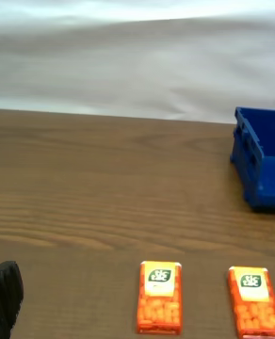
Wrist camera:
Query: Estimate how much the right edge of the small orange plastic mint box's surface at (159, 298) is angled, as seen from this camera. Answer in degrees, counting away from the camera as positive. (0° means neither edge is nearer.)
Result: 3
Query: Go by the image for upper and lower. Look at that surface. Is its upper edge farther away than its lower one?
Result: yes
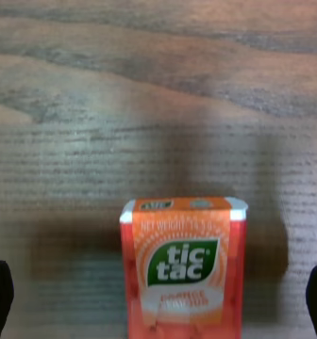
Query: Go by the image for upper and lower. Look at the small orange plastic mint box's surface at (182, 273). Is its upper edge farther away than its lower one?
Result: no
